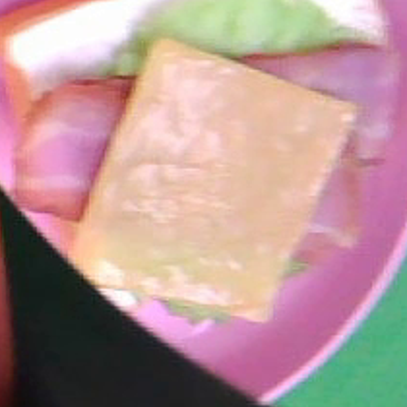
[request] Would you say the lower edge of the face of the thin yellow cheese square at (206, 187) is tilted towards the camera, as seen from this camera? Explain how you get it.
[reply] Normal (right, down, forward): (0.60, 0.41, -0.69)
Result: no
